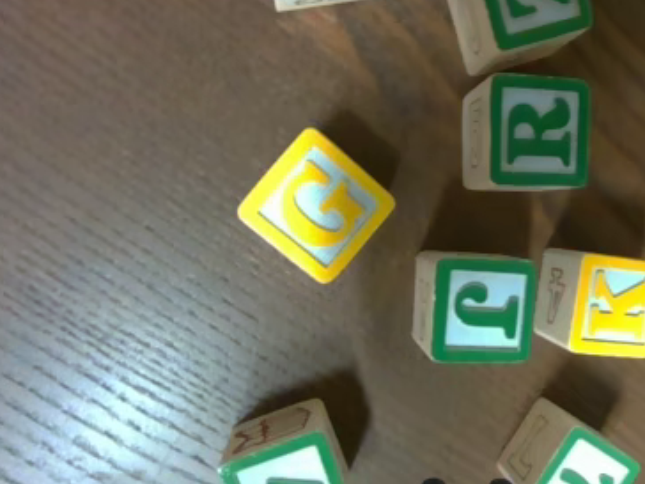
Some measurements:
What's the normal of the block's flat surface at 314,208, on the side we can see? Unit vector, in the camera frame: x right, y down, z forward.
[0.02, 0.04, -1.00]

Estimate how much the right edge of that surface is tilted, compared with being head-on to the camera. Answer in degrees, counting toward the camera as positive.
0

